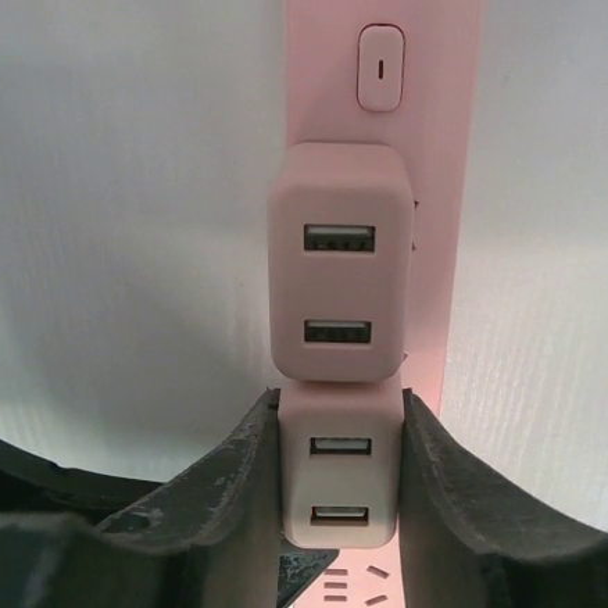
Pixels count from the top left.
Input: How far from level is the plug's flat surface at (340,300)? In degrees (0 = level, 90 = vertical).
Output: 2°
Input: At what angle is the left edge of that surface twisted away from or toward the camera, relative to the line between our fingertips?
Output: 0°
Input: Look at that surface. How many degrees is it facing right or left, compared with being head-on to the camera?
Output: left by 1°
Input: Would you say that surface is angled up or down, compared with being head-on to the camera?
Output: down
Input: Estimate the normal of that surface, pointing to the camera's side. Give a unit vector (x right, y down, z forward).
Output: [-0.07, 0.35, -0.93]
